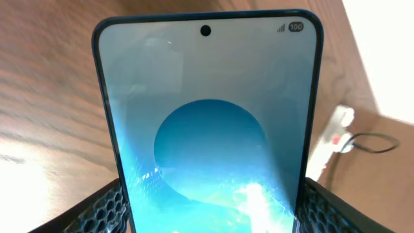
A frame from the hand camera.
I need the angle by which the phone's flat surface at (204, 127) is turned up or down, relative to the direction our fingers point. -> 8 degrees up
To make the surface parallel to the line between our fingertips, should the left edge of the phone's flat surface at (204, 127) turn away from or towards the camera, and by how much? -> turn it 1 degree towards the camera
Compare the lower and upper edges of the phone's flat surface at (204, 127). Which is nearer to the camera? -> upper
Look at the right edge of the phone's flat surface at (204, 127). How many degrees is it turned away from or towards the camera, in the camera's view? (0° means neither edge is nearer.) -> 2 degrees towards
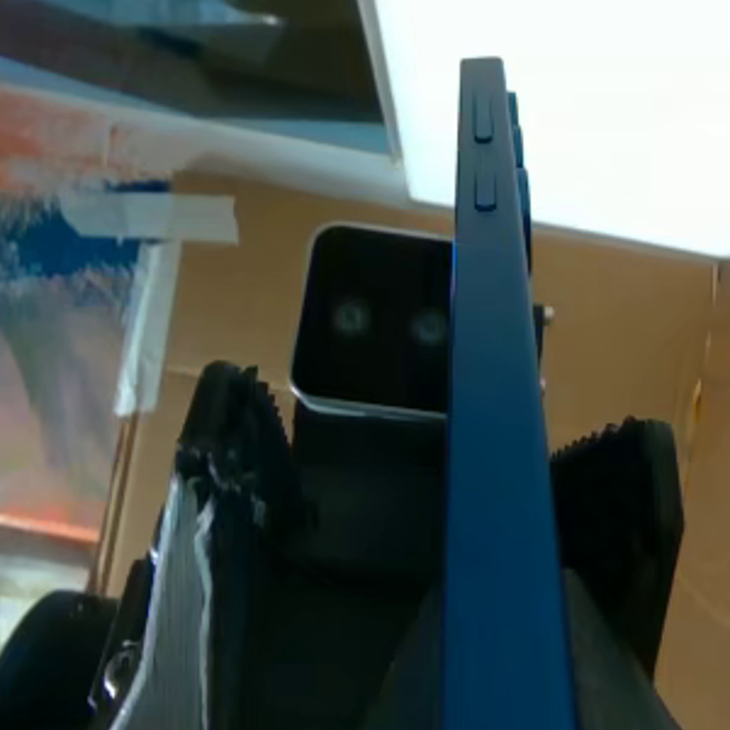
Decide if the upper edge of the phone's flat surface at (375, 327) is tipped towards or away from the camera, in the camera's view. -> away
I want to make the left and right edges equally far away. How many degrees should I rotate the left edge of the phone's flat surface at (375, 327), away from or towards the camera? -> turn it 4 degrees towards the camera
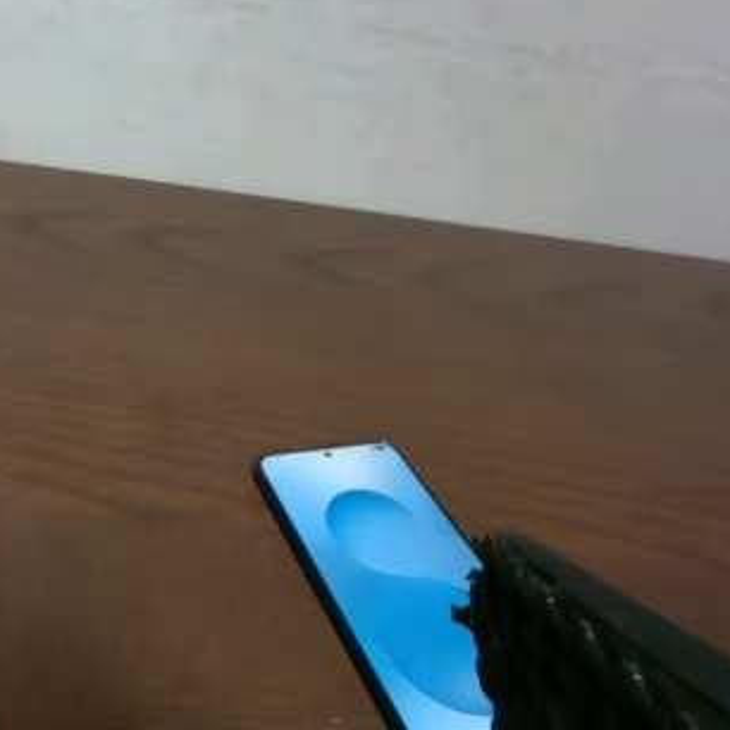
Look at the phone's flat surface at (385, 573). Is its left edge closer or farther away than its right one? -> closer
